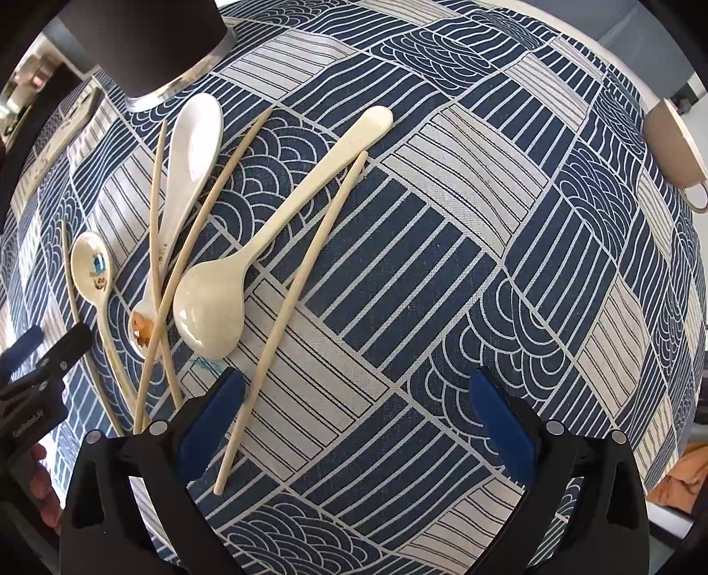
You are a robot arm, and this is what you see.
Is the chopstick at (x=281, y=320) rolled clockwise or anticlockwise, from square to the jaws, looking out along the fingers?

clockwise

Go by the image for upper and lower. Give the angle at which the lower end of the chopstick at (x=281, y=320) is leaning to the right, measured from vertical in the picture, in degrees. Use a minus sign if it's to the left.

-23

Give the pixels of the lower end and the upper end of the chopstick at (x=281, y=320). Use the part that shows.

(x=217, y=494) and (x=365, y=151)

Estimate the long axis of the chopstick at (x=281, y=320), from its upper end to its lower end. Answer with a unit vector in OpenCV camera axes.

[-0.41, 0.91, -0.10]

